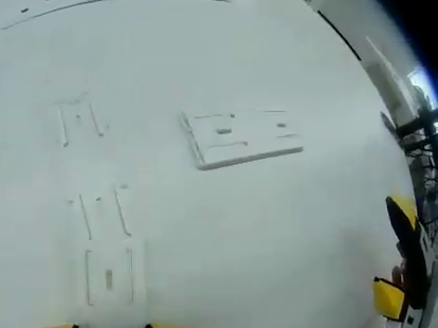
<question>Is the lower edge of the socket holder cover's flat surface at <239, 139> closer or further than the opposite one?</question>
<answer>Closer</answer>
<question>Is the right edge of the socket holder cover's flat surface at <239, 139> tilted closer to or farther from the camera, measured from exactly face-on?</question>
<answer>Farther</answer>
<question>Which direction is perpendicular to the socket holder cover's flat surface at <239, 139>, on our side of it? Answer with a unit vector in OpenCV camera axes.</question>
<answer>[0.40, -0.35, -0.85]</answer>
